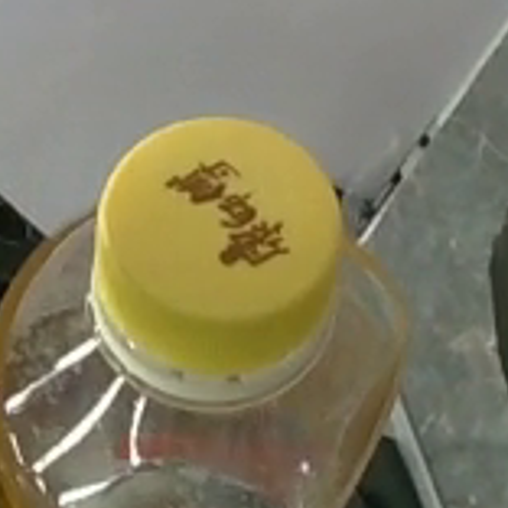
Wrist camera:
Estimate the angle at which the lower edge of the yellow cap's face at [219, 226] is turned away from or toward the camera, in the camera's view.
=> Toward the camera by 25 deg.
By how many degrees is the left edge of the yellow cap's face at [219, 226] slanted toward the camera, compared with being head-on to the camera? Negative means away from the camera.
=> 1
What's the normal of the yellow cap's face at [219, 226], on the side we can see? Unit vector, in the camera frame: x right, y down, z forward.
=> x=0.04, y=-0.40, z=-0.92
